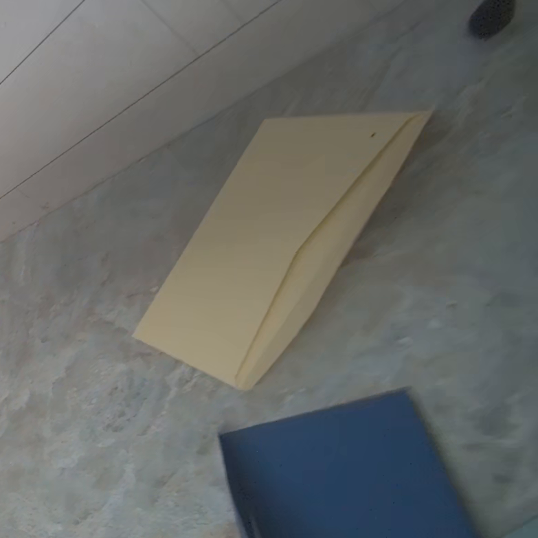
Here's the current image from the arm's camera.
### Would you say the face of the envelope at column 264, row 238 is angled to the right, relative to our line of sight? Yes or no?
no

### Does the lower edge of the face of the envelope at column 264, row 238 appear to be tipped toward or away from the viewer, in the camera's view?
toward

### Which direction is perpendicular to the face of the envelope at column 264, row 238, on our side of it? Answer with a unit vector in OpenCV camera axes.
(-0.42, -0.42, -0.81)

